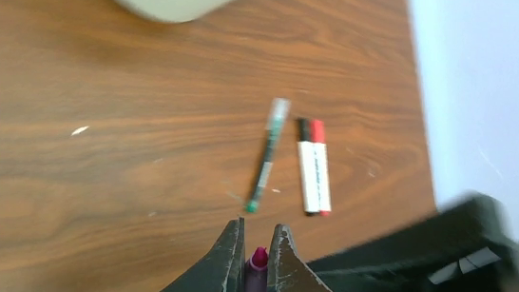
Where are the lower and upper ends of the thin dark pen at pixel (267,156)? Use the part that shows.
(251,213) and (283,98)
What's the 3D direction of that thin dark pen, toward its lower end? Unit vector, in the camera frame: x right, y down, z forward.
x=-0.25, y=0.86, z=-0.44
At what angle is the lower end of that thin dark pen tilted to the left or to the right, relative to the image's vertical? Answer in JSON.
{"direction": "left", "degrees": 15}
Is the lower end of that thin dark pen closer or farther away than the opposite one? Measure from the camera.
closer
